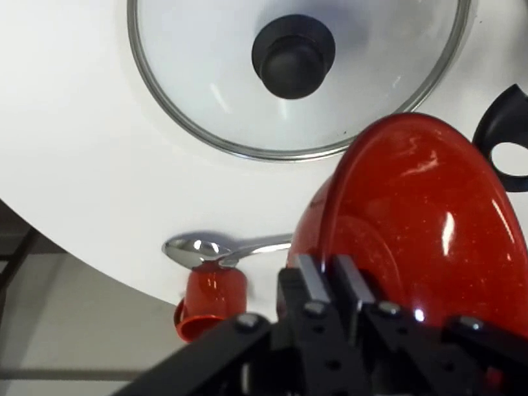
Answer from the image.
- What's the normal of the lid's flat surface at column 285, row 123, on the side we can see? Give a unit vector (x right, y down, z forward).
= [0.00, 0.75, -0.66]
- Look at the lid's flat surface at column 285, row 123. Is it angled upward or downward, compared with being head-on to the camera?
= downward
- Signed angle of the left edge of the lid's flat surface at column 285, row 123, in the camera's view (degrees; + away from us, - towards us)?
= -2
